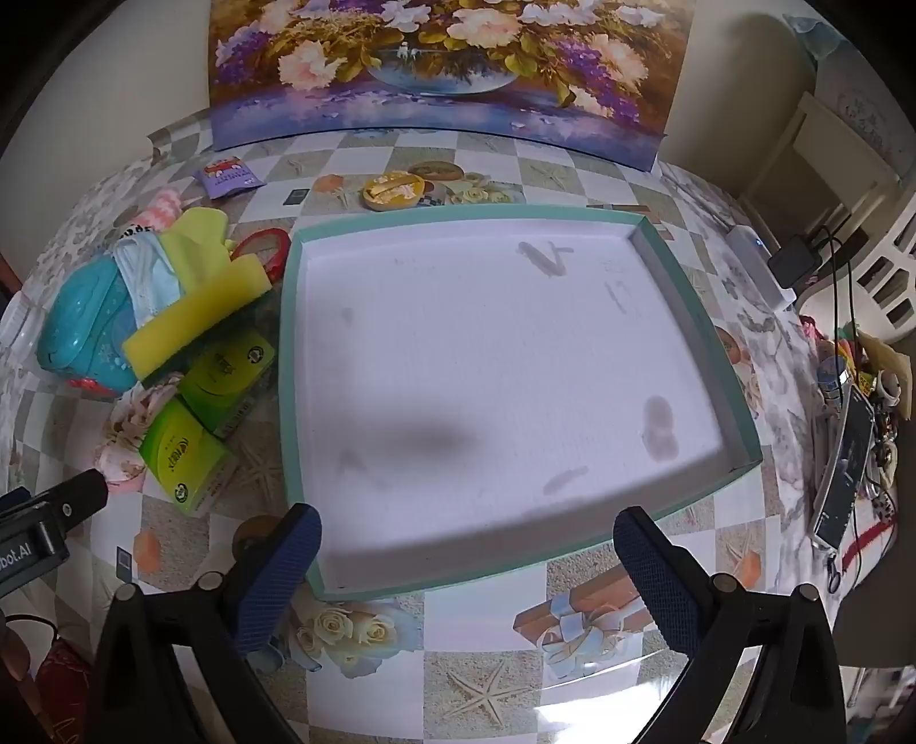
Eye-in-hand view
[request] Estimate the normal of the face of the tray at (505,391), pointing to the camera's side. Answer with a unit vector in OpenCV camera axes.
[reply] x=0.09, y=-0.43, z=-0.90
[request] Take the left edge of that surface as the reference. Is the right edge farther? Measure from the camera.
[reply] yes
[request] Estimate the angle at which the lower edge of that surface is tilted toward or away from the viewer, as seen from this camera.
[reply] 23 degrees toward the viewer
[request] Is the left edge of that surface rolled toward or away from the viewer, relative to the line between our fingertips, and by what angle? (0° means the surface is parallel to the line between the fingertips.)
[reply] 6 degrees toward the viewer
